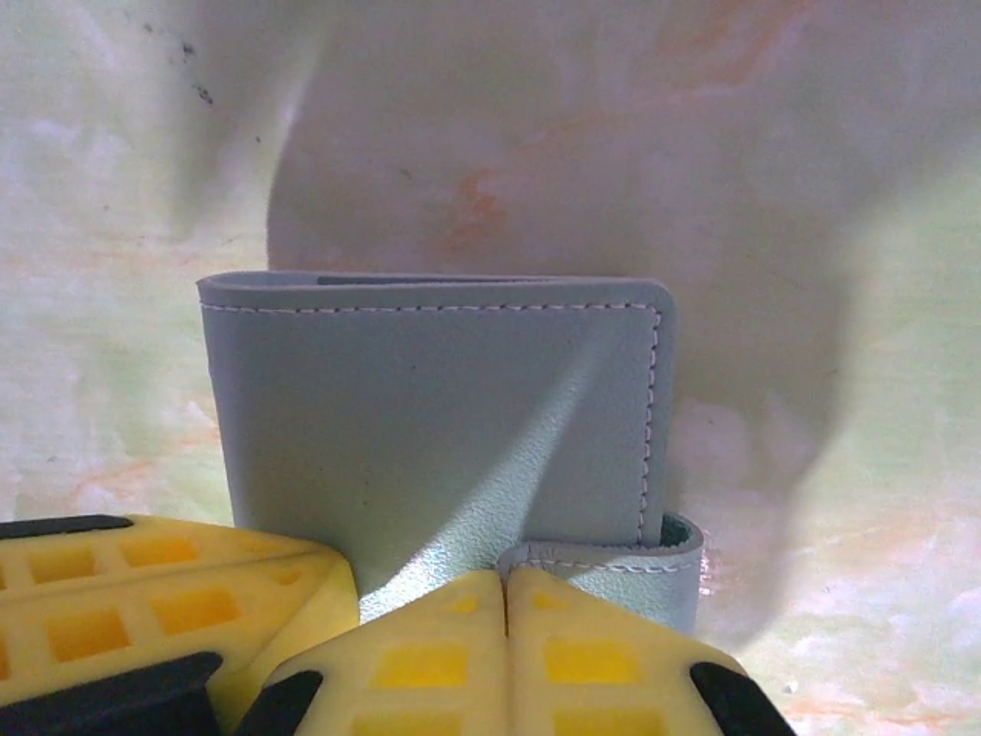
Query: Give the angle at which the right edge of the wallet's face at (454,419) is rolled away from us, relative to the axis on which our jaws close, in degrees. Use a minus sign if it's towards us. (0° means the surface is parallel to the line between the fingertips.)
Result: -5
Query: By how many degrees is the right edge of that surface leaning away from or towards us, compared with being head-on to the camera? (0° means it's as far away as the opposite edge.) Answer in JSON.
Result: {"direction": "towards", "degrees": 9}
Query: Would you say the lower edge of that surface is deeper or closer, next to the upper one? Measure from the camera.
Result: deeper
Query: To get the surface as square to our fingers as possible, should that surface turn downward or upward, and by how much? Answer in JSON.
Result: {"turn": "down", "degrees": 9}
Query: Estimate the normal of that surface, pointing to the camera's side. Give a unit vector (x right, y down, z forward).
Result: x=-0.10, y=0.27, z=-0.96
